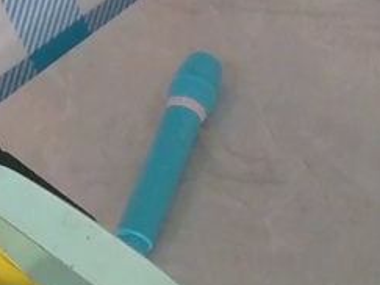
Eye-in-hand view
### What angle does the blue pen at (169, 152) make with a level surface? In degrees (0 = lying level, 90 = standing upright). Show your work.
Ends: lower (132, 249); upper (207, 53)
Axis, upper to lower (right, down, forward): [-0.28, 0.79, -0.55]
Up: [-0.22, -0.68, -0.71]
Result: 5°

